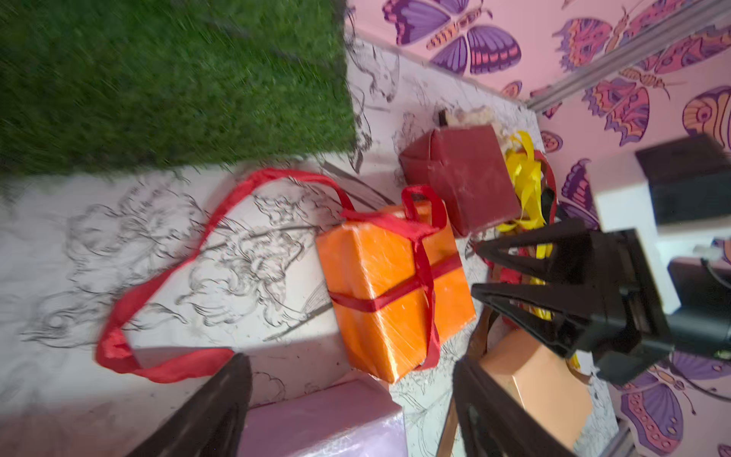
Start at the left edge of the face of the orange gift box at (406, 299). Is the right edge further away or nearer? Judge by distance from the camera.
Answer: further away
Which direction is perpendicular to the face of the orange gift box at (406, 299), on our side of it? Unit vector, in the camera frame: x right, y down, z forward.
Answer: (0.53, -0.20, -0.82)
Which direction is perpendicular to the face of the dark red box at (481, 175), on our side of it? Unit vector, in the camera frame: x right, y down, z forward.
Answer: (0.50, -0.21, -0.84)
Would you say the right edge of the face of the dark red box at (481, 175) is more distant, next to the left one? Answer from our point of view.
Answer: yes
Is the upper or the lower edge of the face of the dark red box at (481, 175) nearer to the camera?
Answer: the lower edge
